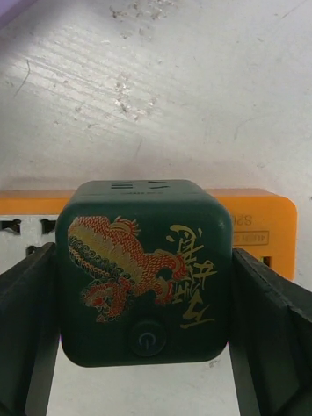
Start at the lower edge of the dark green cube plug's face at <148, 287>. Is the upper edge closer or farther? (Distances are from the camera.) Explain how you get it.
Normal (right, down, forward): x=0.06, y=0.18, z=-0.98
Result: closer

